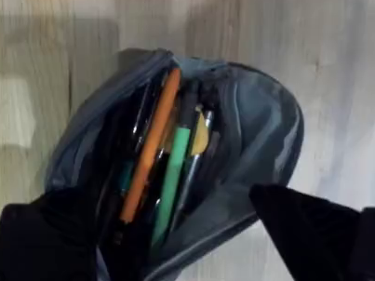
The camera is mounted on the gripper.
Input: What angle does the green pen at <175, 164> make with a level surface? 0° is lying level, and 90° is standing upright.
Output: 0°.
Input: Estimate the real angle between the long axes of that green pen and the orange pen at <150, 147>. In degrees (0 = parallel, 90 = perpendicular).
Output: 7°.
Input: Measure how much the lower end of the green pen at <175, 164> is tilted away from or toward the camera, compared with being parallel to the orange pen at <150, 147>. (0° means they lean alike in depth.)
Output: Away by 3°.
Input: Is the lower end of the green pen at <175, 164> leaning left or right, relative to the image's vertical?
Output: Left.
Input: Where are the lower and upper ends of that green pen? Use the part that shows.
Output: <156, 246> and <195, 80>
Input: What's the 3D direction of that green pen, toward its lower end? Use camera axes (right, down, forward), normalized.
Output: x=-0.22, y=0.97, z=0.05
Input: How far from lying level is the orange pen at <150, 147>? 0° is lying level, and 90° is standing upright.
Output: 0°.
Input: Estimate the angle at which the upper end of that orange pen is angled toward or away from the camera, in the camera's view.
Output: Toward by 3°.
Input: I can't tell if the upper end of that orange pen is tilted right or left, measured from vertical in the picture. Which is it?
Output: Right.
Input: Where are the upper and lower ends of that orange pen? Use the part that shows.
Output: <177, 68> and <124, 222>
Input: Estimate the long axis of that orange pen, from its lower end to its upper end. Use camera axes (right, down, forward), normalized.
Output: x=0.32, y=-0.95, z=0.00
